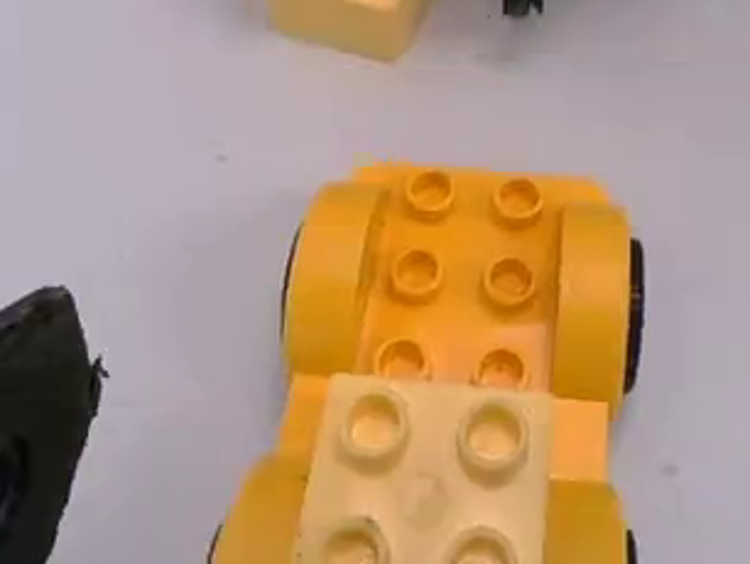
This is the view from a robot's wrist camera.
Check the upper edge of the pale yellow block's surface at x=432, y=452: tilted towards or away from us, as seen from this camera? away
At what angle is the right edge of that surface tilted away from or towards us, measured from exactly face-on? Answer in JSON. {"direction": "towards", "degrees": 4}
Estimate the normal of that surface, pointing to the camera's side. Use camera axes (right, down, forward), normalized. x=-0.11, y=-0.46, z=-0.88
